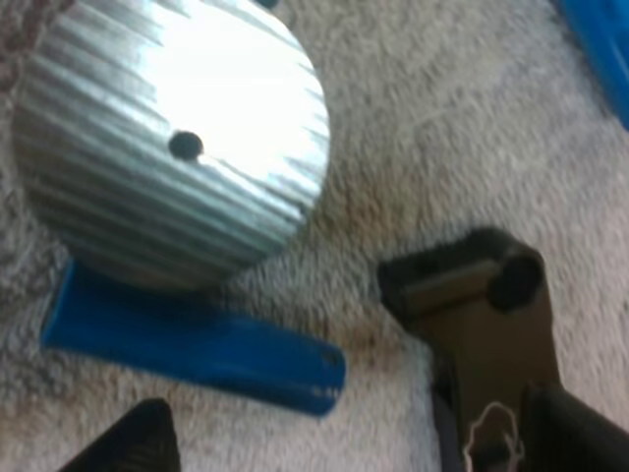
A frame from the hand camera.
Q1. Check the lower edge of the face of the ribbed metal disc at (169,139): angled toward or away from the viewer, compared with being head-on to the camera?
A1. Away

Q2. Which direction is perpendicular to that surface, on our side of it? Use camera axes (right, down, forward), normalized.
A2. x=0.23, y=0.36, z=-0.90

